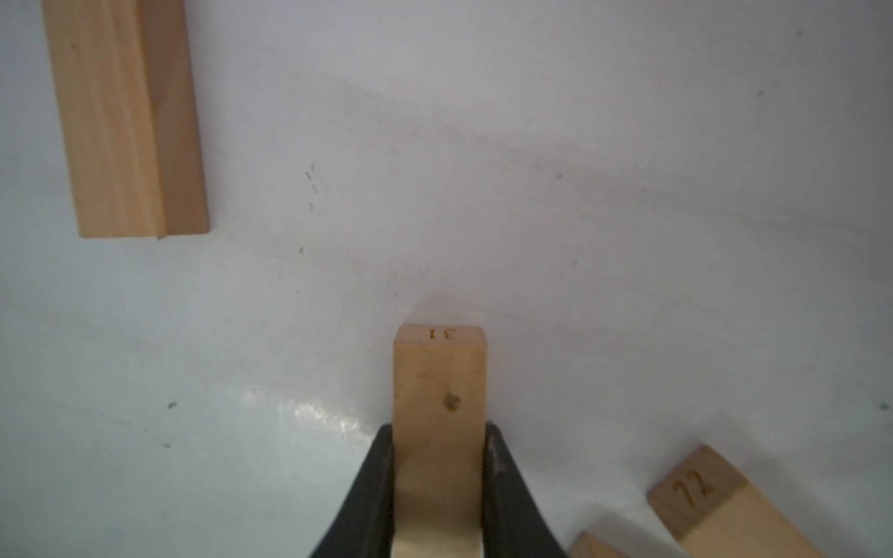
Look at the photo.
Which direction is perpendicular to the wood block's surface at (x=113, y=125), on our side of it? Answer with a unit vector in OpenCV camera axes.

x=-0.03, y=0.18, z=-0.98

